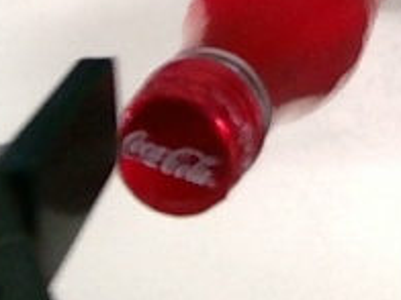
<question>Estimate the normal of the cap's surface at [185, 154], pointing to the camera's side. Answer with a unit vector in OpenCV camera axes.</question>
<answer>x=-0.15, y=0.16, z=-0.98</answer>
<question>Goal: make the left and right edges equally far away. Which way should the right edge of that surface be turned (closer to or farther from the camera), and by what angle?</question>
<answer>turn it farther from the camera by 10°</answer>
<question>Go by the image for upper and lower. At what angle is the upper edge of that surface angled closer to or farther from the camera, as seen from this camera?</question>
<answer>closer to the camera by 10°</answer>
